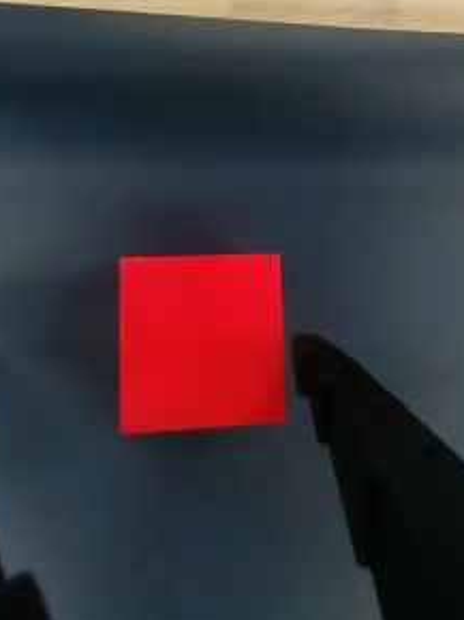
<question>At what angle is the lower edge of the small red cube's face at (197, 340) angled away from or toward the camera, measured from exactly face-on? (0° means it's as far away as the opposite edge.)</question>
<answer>5° away</answer>
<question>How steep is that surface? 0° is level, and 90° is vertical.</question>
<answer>2°</answer>
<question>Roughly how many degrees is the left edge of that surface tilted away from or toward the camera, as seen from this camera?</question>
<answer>7° toward</answer>
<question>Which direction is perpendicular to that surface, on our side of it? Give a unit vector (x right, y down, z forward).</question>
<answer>[0.18, 0.03, -0.98]</answer>
